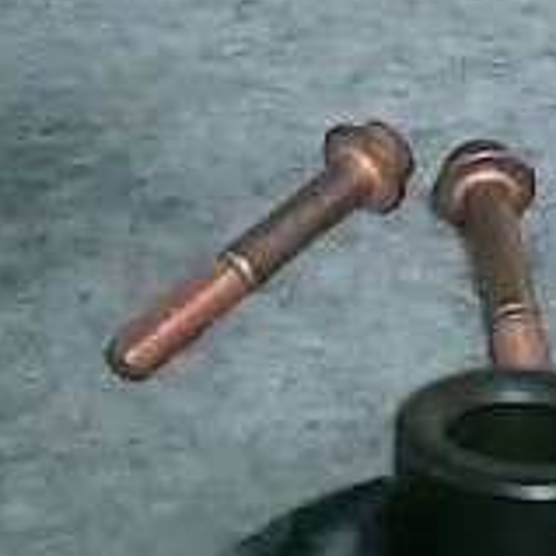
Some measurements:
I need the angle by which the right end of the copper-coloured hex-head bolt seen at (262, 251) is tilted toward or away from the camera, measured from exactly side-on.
28° away from the camera
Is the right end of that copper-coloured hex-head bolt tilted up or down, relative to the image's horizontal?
Up
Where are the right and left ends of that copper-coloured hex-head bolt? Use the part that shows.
(404, 138) and (113, 369)
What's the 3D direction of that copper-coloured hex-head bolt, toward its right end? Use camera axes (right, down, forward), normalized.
(0.68, -0.57, 0.46)
